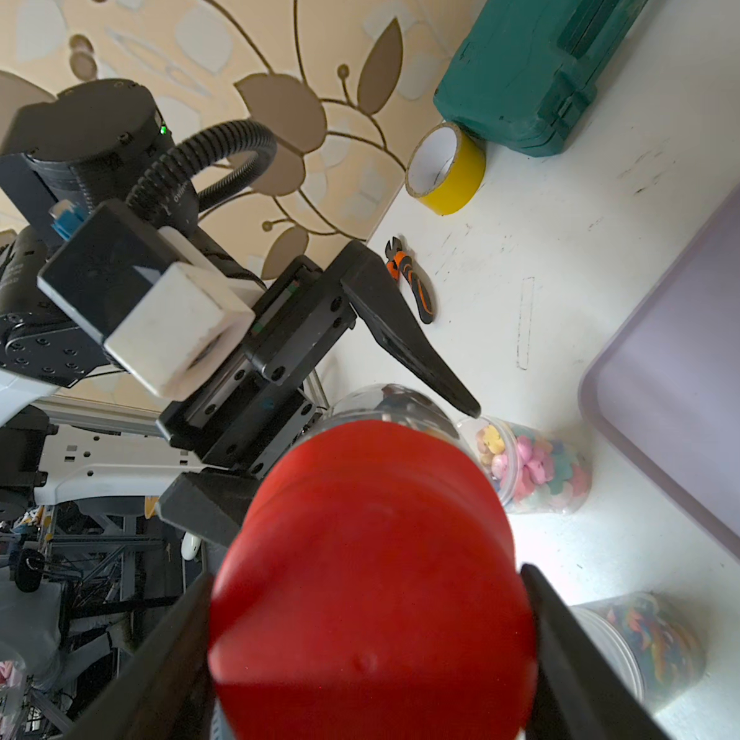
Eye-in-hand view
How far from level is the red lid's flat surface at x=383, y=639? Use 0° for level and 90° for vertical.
52 degrees.
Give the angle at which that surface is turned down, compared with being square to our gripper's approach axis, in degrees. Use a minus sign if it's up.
-30
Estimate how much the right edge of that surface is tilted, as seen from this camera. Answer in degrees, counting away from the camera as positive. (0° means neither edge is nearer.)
3
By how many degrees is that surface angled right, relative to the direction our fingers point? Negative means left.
-1
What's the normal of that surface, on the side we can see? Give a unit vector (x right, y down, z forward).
[0.02, -0.03, -1.00]
